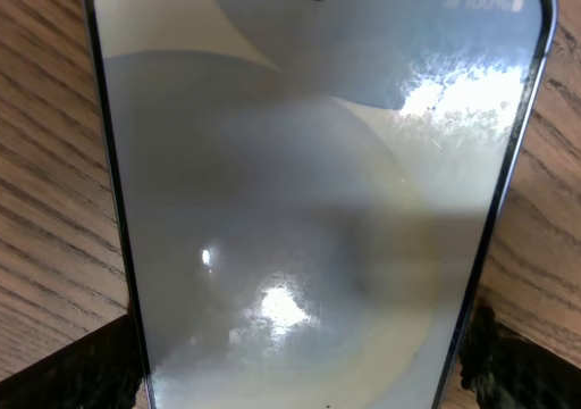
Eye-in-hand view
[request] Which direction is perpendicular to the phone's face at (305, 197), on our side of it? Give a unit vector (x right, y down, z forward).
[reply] x=-0.07, y=0.36, z=-0.93
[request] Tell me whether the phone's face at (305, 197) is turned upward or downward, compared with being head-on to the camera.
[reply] Down
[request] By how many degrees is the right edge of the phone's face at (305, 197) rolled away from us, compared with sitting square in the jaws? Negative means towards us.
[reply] -1
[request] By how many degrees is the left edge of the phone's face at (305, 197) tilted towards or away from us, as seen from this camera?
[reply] 2 deg away
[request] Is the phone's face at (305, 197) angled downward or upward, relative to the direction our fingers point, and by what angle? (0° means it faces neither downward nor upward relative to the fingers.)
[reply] 5 deg up
